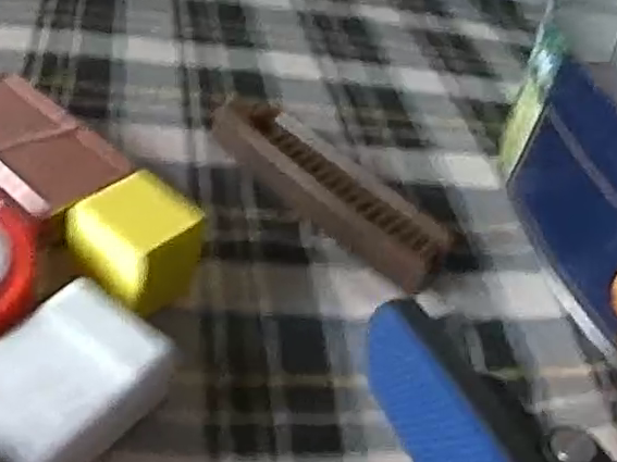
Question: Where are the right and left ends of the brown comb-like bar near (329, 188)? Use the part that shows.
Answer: (439, 271) and (218, 107)

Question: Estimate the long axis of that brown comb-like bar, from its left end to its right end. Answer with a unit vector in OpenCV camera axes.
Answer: [0.75, 0.59, -0.31]

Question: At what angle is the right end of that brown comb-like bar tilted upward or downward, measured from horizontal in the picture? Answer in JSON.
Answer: {"direction": "down", "degrees": 37}

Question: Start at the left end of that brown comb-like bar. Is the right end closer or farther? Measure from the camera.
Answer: Closer

